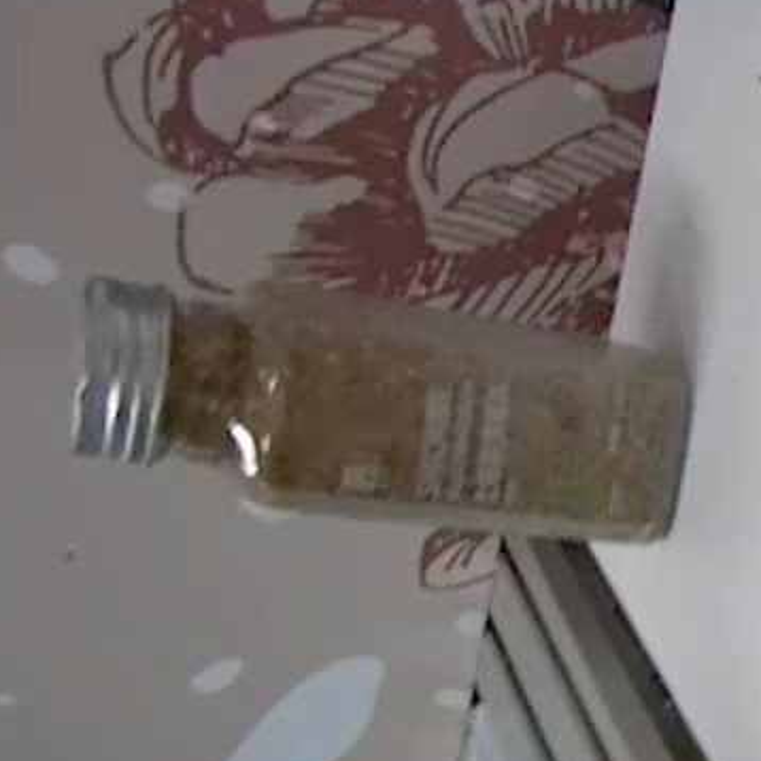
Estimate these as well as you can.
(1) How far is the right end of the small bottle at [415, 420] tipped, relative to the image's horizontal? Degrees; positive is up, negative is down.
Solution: -9
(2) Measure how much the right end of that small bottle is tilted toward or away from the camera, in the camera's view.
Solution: 4 degrees away
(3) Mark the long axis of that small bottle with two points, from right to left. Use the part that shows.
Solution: [687, 462] and [75, 367]
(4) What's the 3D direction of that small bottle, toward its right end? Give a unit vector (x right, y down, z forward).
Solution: x=0.99, y=0.14, z=0.06
